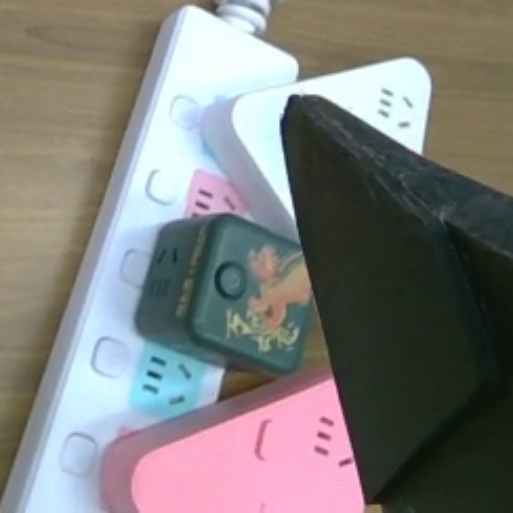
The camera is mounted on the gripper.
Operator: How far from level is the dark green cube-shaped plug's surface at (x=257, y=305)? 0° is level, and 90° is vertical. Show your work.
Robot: Normal (right, down, forward): x=0.54, y=-0.06, z=-0.84
Up: x=0.52, y=-0.08, z=-0.85
Result: 2°.
